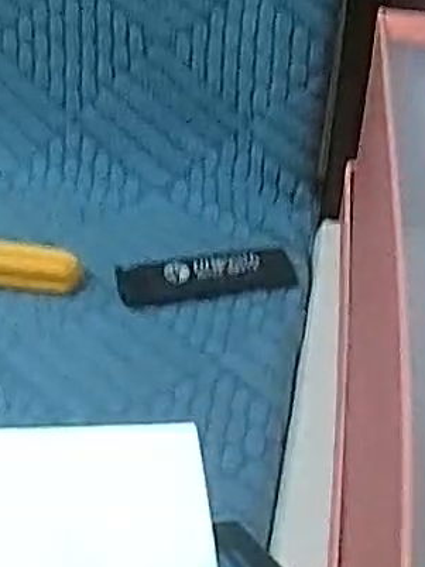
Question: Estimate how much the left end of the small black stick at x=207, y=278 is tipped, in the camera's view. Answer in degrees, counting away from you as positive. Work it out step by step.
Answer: Ends: left x=116, y=289; right x=299, y=266
Axis, right to left (right, down, forward): x=-0.97, y=0.12, z=-0.22
Result: -12

